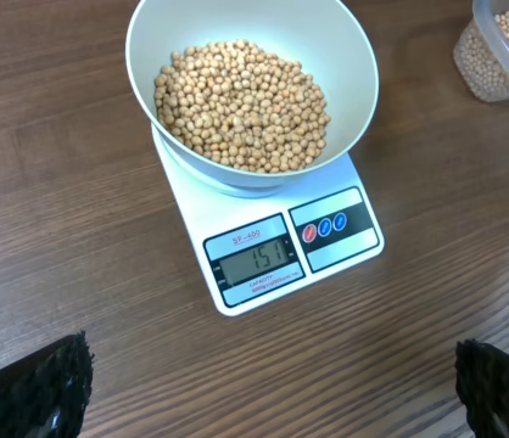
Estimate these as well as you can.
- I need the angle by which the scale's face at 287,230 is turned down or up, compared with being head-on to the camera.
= 8 deg up
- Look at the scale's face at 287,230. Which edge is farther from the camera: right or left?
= right
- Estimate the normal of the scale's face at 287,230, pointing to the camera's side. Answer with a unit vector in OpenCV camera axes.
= x=0.19, y=-0.15, z=-0.97
